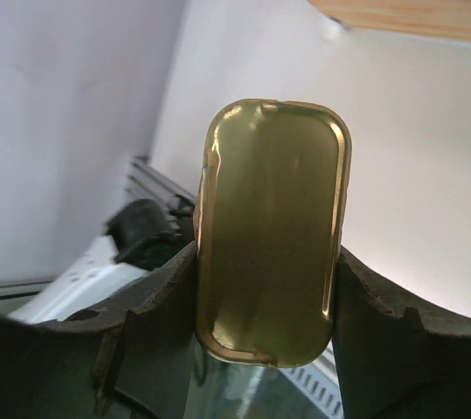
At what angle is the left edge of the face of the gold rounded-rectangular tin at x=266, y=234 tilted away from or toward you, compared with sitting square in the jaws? Away from me by 2 degrees.
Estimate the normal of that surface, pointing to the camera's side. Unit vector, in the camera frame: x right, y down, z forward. x=-0.11, y=0.00, z=-0.99
